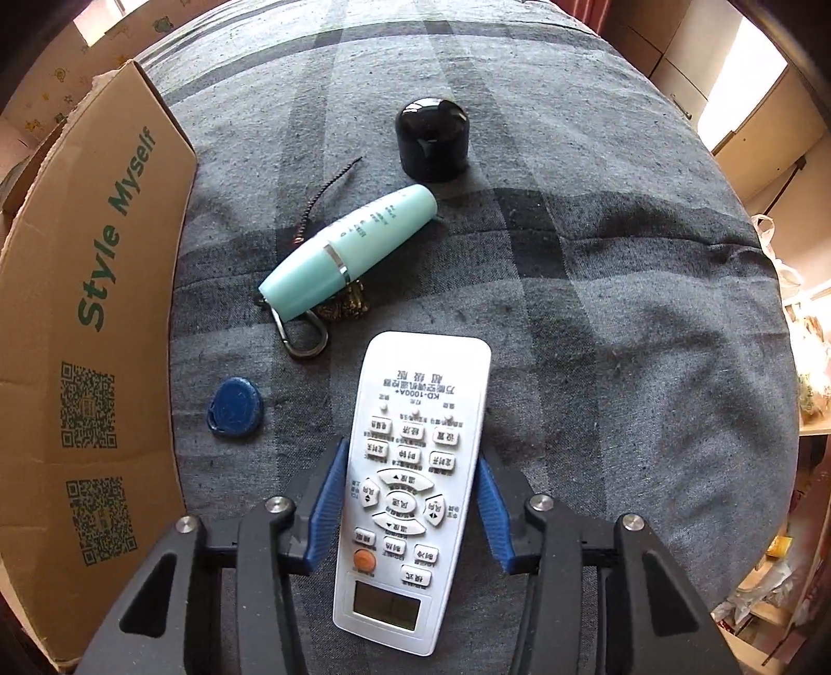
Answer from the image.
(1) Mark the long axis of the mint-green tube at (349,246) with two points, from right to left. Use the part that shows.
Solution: (431,193) and (271,307)
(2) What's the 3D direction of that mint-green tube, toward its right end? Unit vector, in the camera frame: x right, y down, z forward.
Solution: (0.73, -0.63, 0.26)
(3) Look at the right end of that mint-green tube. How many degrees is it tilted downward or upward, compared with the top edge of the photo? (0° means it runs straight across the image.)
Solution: Up by 36°.
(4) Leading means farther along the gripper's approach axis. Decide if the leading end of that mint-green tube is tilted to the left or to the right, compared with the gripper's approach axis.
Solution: Right.
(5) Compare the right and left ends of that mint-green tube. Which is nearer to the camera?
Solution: Left.
